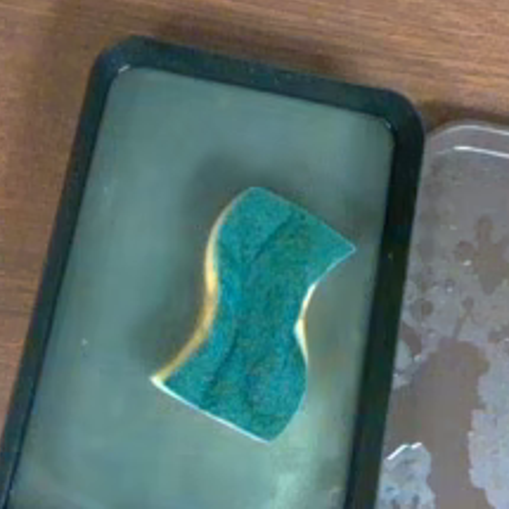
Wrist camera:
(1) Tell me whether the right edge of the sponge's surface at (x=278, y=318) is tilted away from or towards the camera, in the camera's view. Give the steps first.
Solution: Normal (right, down, forward): (0.13, -0.06, -0.99)
Result: away
